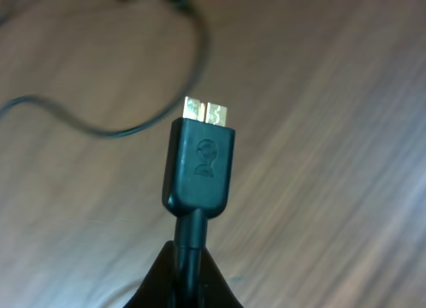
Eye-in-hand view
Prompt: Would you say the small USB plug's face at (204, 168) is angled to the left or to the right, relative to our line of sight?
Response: to the right

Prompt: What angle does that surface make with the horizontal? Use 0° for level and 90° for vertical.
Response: 30°

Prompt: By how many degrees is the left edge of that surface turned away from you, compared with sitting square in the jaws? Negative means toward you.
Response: -15

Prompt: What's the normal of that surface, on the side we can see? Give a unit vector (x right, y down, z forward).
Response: x=0.34, y=-0.16, z=-0.93

